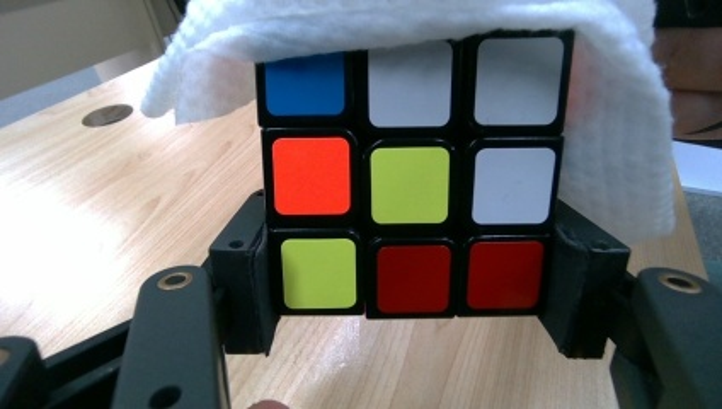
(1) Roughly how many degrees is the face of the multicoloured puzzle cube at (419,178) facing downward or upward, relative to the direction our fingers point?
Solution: 4° up
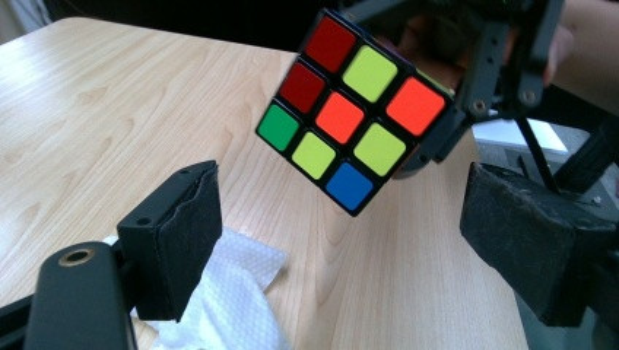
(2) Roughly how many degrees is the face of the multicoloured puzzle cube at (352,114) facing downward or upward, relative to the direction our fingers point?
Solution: 4° up
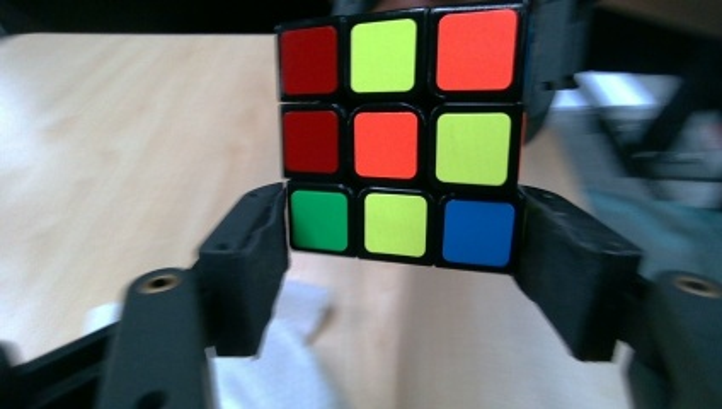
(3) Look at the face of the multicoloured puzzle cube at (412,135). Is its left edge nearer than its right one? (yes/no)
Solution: no
